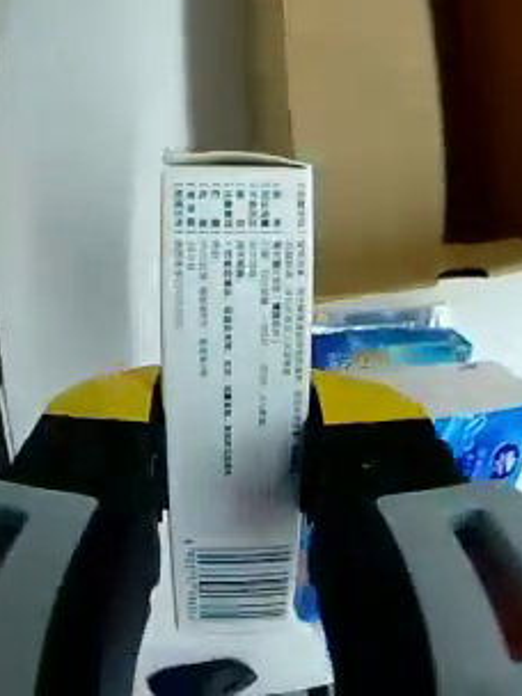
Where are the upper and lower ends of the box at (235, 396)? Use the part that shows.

(231, 154) and (235, 630)

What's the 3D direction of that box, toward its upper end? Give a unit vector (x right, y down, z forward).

(-0.01, -0.96, -0.28)

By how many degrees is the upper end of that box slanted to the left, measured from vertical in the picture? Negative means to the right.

0

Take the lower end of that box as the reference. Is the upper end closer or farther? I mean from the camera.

closer

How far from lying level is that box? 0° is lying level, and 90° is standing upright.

4°

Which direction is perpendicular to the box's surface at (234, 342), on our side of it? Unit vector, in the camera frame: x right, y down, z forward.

(0.10, 0.29, -0.95)

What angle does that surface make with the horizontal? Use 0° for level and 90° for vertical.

7°

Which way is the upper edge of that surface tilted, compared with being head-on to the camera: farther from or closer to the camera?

closer

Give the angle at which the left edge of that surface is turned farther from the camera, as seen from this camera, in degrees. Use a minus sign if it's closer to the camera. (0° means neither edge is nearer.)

-3

